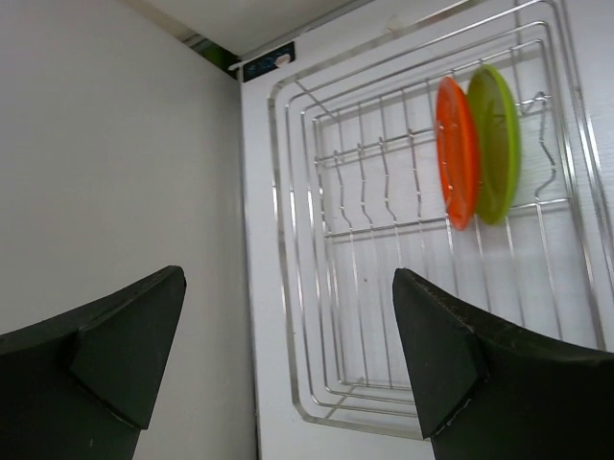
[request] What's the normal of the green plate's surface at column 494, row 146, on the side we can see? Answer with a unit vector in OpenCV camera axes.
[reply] [-0.98, 0.08, 0.16]
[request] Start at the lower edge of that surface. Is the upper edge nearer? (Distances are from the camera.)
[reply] Yes.
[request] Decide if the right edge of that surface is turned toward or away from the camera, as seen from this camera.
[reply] Toward.
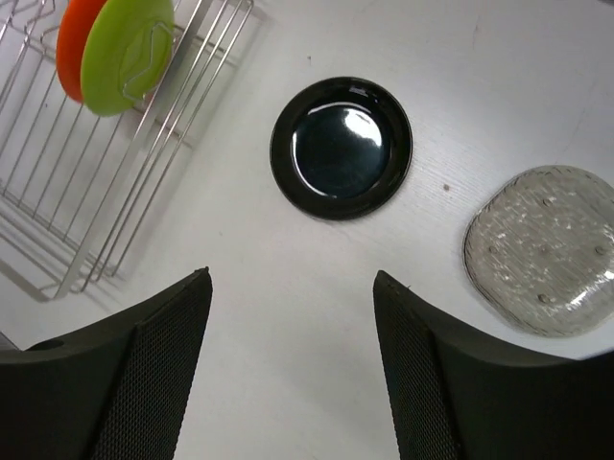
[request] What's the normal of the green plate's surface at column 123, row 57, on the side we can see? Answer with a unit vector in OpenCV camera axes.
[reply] [0.80, 0.59, -0.14]
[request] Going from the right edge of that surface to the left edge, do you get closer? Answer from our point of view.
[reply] Yes.
